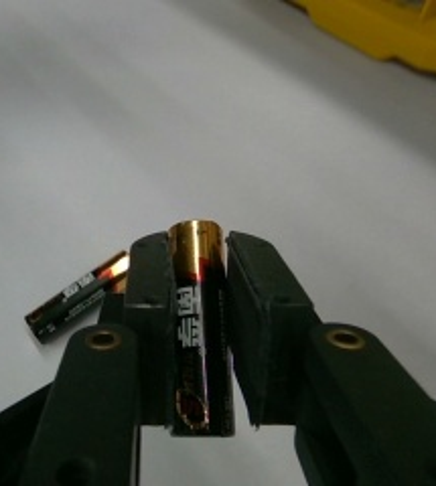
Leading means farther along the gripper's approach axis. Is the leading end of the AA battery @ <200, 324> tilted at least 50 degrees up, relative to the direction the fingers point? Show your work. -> Ends: upper <201, 221>; lower <200, 434>
Axis, lower to upper (right, down, forward): [-0.02, -0.83, 0.56]
Fingers: [-0.13, -0.31, 0.94]
Result: Nope.
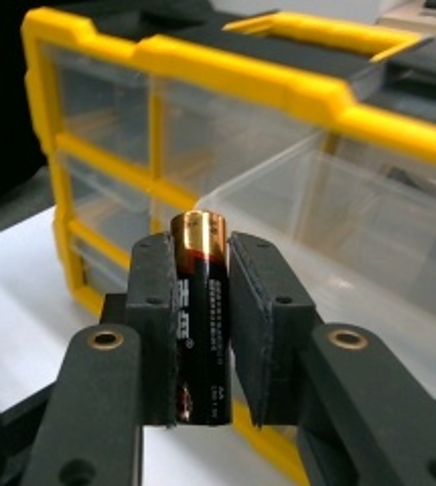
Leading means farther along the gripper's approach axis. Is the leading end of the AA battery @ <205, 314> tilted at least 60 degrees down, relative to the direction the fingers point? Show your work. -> Ends: upper <203, 211>; lower <207, 424>
Axis, lower to upper (right, down, forward): [-0.03, -0.93, 0.37]
Fingers: [-0.12, -0.31, 0.94]
Result: Nope.
